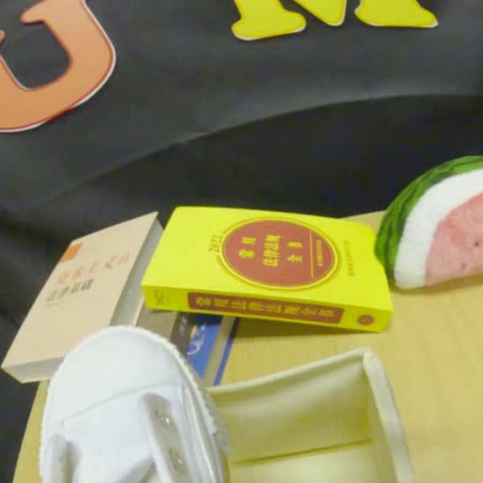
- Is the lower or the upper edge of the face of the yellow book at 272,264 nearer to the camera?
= Lower
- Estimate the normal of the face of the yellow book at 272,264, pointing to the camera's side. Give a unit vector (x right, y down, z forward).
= [0.04, -0.80, -0.60]
